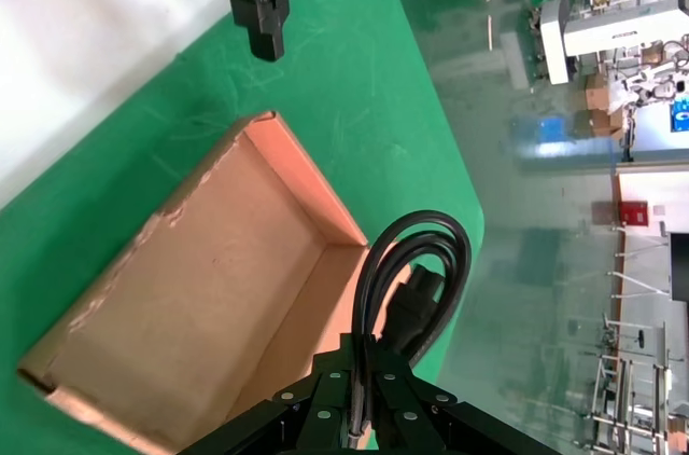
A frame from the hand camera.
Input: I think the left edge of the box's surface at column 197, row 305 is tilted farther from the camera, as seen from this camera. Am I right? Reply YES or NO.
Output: NO
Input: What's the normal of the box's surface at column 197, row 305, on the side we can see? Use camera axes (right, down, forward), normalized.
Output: (0.78, 0.02, -0.63)
